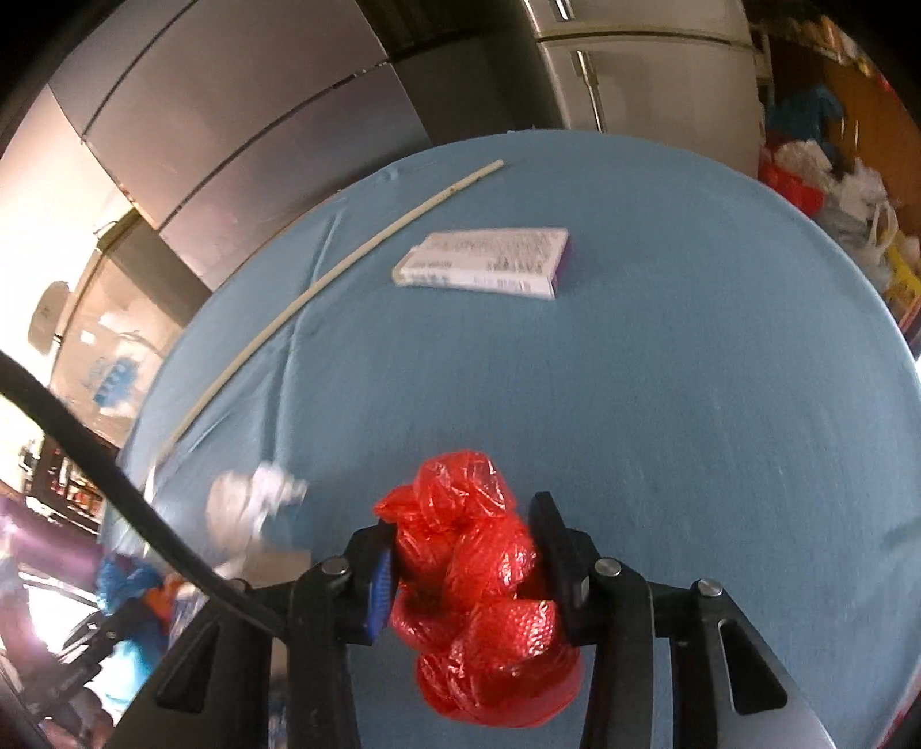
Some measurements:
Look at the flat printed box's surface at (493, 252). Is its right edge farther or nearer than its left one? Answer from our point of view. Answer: nearer
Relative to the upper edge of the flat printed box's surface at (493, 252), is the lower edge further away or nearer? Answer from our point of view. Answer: nearer
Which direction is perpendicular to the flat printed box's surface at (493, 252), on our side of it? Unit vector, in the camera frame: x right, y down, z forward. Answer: x=-0.34, y=-0.50, z=-0.79
